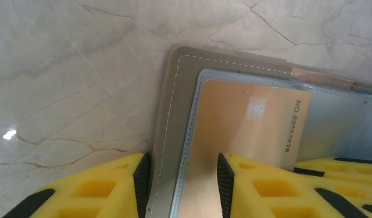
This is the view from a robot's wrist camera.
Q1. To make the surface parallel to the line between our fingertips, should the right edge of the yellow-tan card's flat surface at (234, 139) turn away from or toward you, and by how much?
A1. Turn it toward me by 13°

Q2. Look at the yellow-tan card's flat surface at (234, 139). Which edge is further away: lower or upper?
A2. Lower

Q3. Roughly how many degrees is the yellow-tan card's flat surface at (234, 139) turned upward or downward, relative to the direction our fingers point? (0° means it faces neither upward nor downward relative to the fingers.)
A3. Up by 14°

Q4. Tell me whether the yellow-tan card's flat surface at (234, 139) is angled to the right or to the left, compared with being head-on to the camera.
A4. Right

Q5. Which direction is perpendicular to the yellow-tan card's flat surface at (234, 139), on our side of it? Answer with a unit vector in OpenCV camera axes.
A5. x=0.23, y=0.32, z=-0.92

